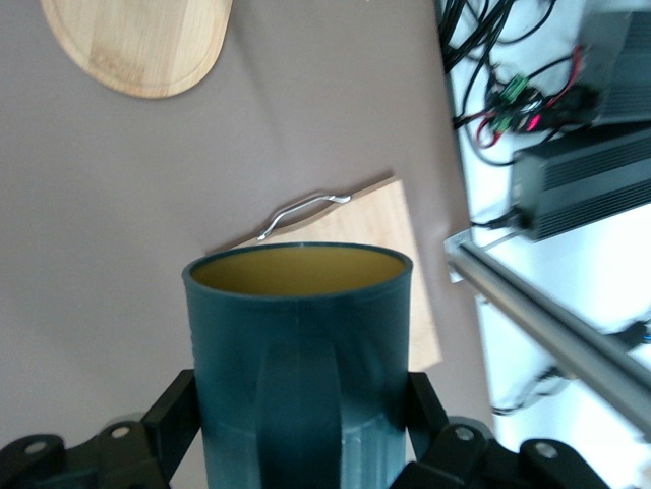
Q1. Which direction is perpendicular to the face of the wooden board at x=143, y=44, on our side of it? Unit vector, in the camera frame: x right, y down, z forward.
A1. [0.29, 0.45, -0.85]

